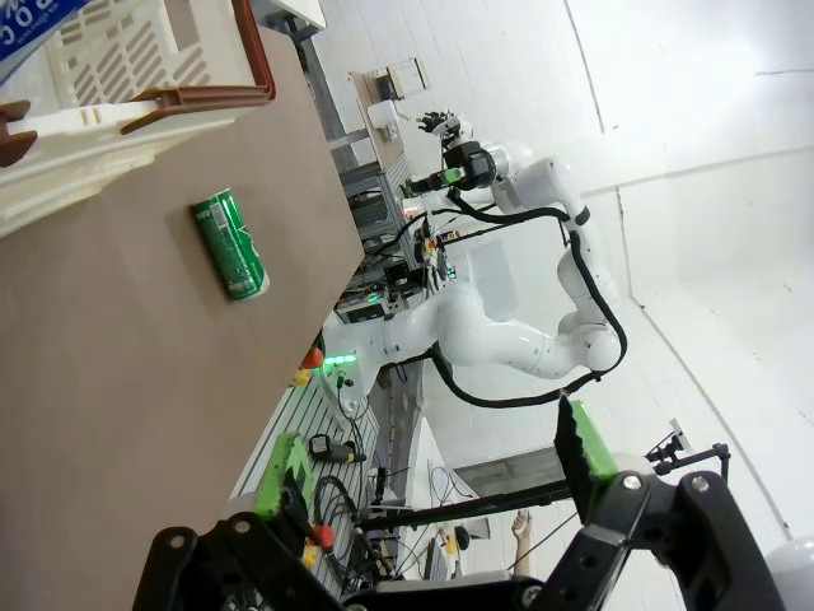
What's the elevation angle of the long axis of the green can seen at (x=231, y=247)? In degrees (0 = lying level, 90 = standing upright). 3°
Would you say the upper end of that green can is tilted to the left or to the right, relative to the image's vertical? to the left
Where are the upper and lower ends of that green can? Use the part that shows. (x=209, y=196) and (x=254, y=296)
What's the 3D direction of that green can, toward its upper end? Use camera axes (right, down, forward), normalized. x=-0.33, y=-0.87, z=-0.36
